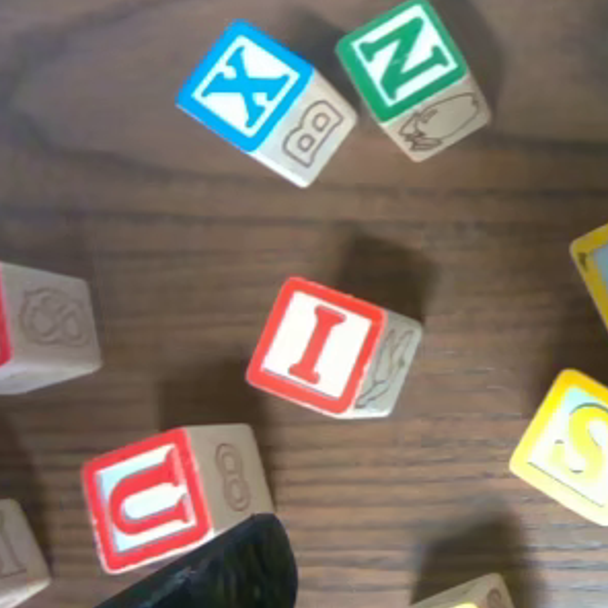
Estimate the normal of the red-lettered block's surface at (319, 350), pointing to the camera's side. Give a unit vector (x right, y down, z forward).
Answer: x=-0.45, y=-0.16, z=-0.88
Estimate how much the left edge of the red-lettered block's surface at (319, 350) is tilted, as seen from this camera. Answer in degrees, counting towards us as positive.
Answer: -26
